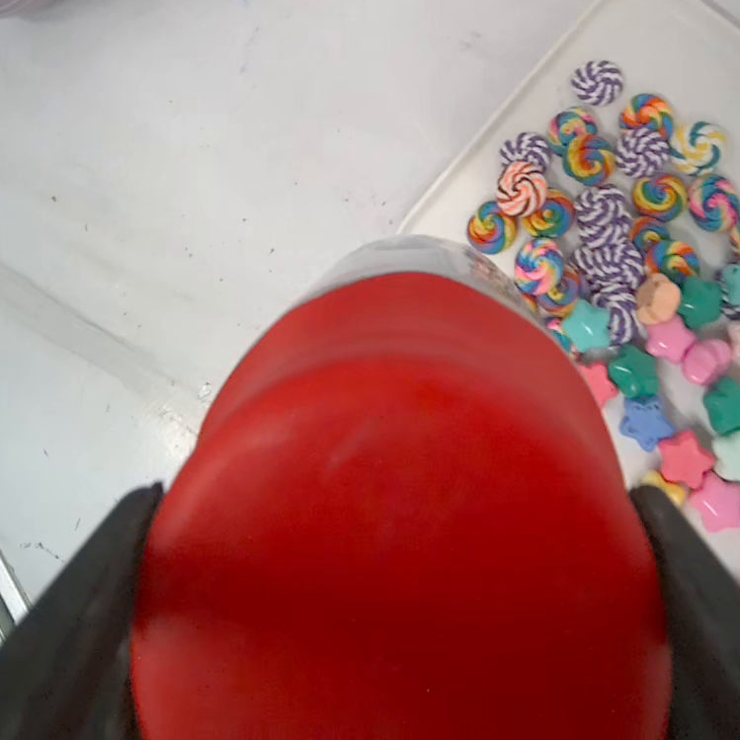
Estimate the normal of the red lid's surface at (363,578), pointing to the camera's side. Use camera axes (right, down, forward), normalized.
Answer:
x=-0.16, y=0.16, z=-0.97
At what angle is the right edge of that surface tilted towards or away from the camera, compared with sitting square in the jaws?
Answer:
7 degrees towards the camera.
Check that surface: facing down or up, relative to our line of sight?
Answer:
Down.
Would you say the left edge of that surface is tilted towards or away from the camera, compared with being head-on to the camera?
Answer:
Away from the camera.
